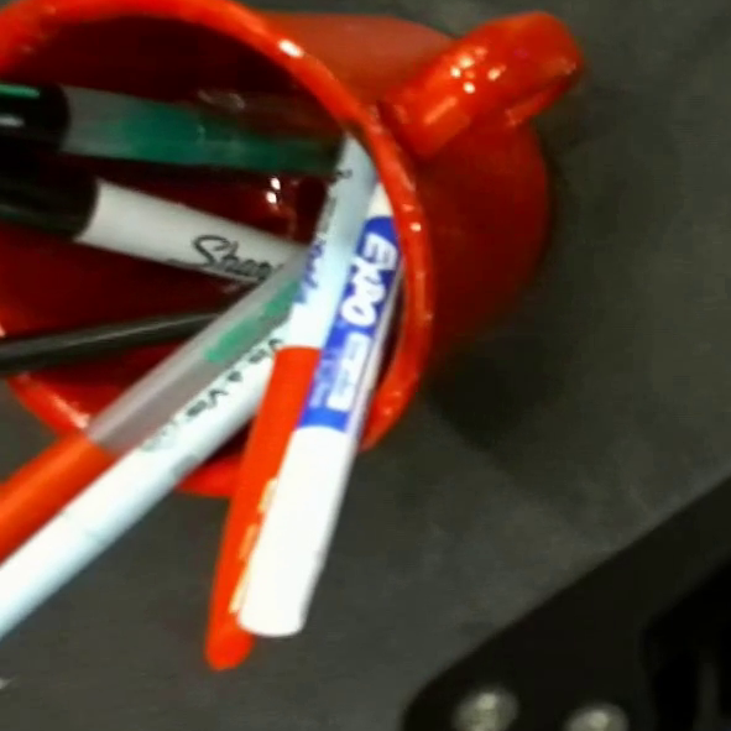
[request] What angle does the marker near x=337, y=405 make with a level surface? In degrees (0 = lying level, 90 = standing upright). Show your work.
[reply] Ends: upper x=402, y=195; lower x=265, y=635
Axis, lower to upper (right, down, forward): [0.23, -0.88, 0.41]
Up: [-0.49, 0.34, -0.80]
Result: 48 deg
